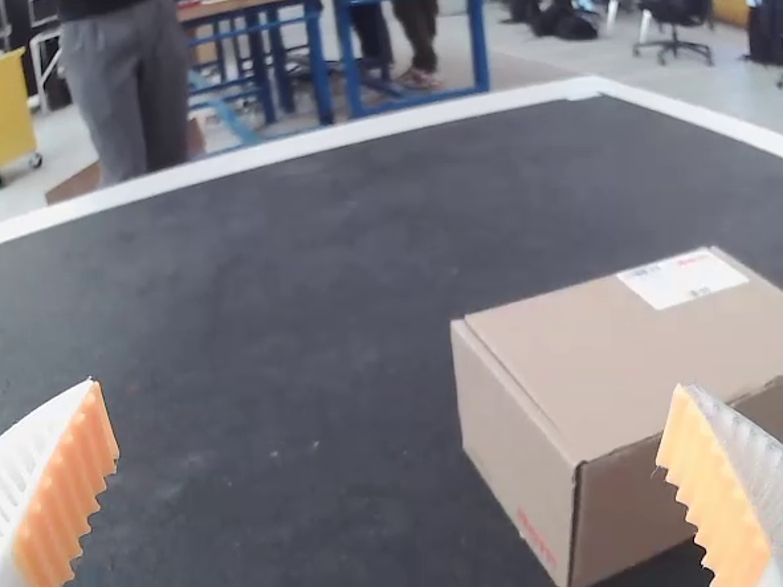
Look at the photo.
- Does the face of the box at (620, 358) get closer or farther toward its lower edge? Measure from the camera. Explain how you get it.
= Normal (right, down, forward): x=-0.10, y=-0.88, z=-0.47
Result: closer
